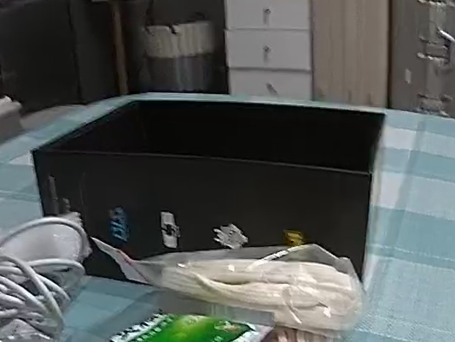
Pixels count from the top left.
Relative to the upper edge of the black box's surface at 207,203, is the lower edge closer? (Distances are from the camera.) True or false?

false

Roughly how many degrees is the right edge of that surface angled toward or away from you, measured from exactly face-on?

toward me by 22 deg

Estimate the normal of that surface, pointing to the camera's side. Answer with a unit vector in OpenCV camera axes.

(-0.32, 0.33, -0.89)

